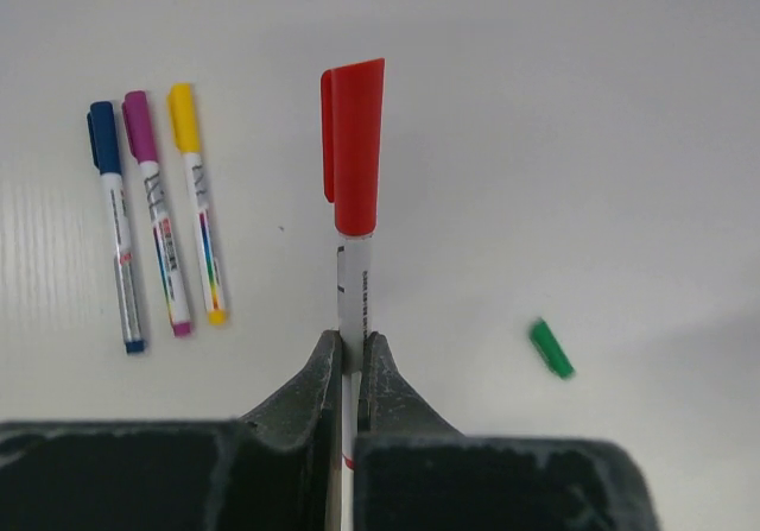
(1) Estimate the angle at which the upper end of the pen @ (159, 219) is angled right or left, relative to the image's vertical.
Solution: Left by 12°
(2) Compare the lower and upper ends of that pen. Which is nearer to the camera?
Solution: Lower
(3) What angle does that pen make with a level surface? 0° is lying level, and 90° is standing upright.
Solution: 1°
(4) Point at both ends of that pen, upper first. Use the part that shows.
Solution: (132, 91) and (184, 336)
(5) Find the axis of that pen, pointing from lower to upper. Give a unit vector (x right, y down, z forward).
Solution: (-0.23, -0.97, 0.10)
